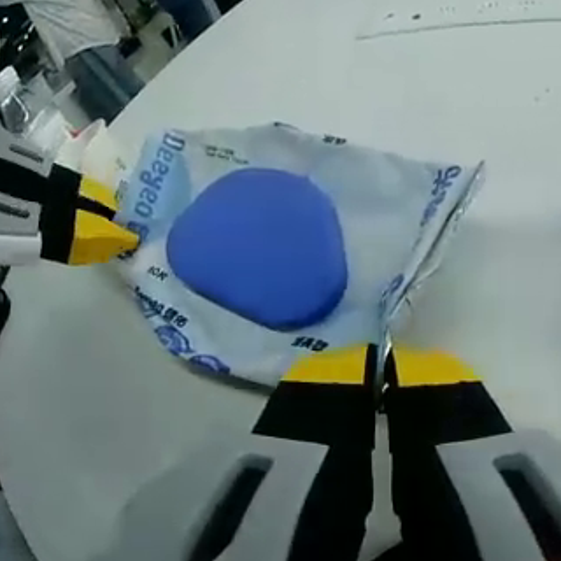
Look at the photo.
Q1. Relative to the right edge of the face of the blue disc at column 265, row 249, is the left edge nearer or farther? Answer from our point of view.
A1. farther

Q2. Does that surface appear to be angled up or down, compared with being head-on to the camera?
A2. up

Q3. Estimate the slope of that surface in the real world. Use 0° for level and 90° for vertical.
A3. 9°

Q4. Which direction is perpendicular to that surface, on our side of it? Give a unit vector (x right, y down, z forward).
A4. [-0.47, -0.35, -0.81]

